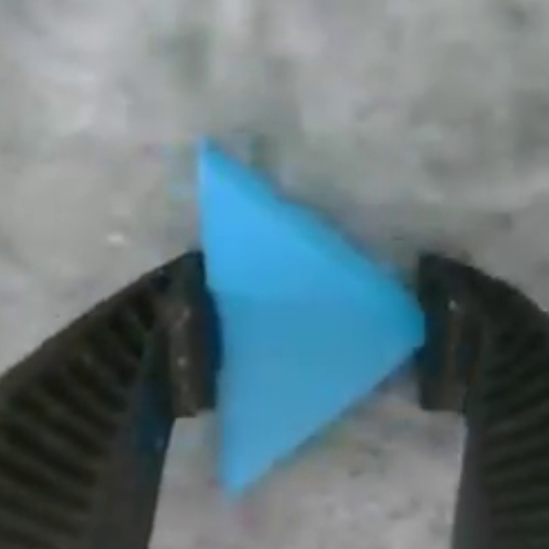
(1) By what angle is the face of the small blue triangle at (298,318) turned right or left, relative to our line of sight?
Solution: Right by 2°
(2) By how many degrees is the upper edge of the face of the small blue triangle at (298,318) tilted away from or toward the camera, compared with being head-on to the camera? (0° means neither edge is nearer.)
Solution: Toward by 27°
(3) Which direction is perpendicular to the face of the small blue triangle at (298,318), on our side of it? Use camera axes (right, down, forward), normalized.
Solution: x=0.01, y=0.41, z=-0.91
